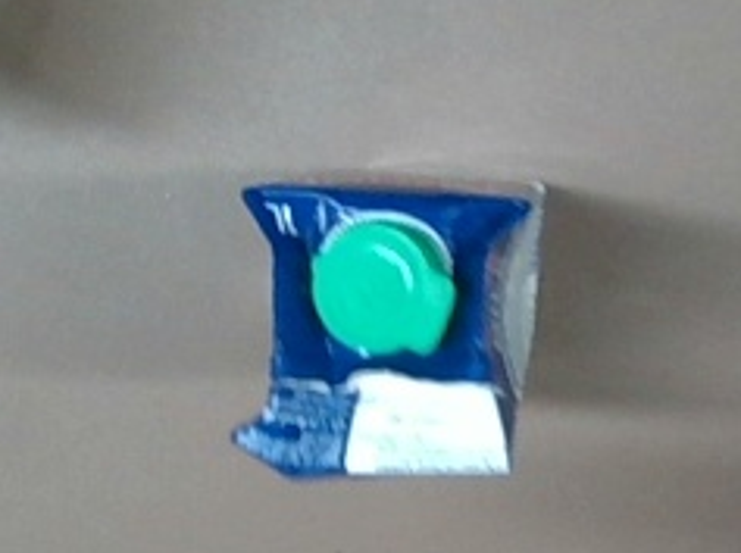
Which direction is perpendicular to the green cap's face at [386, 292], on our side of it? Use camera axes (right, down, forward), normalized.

x=-0.35, y=0.01, z=-0.94

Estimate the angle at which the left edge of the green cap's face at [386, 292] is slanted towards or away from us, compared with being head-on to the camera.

away from us by 20 degrees

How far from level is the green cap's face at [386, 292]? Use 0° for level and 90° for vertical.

13 degrees

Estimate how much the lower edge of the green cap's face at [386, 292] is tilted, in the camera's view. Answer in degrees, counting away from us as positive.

1

